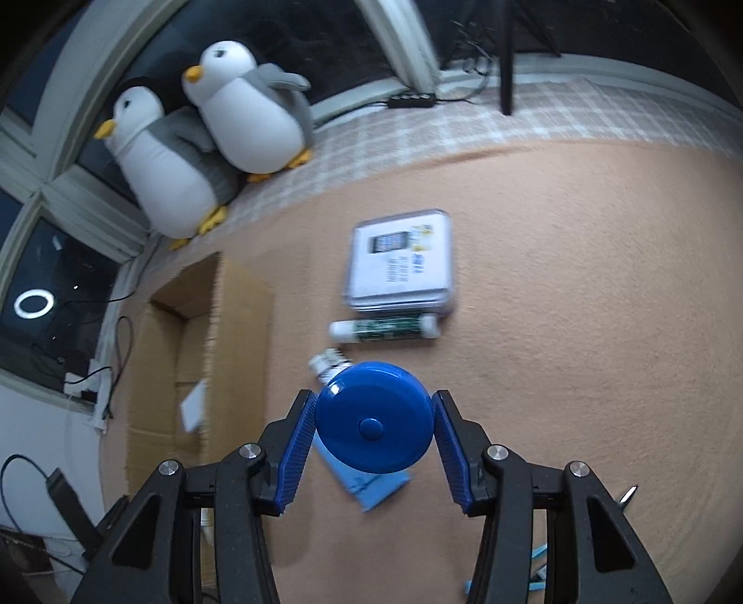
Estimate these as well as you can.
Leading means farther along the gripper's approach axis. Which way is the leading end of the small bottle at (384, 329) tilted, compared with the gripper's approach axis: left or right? Left.
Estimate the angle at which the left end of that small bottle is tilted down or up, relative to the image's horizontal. Down by 4 degrees.
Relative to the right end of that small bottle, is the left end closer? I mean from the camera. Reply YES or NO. NO
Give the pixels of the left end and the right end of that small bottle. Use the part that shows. (329, 333) and (439, 325)
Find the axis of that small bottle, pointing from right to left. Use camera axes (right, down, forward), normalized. [-0.91, 0.10, 0.39]
